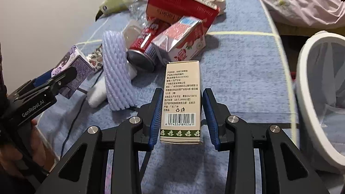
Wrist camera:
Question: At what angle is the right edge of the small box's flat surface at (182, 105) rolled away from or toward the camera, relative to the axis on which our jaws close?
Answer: 15° toward

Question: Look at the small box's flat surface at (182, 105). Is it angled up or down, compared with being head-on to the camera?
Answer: up

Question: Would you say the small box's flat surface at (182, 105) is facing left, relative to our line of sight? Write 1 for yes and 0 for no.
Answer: 1

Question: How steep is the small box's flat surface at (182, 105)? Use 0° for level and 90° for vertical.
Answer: 9°

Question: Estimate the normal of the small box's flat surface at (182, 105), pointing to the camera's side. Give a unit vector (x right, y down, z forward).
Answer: (-0.30, -0.32, -0.90)

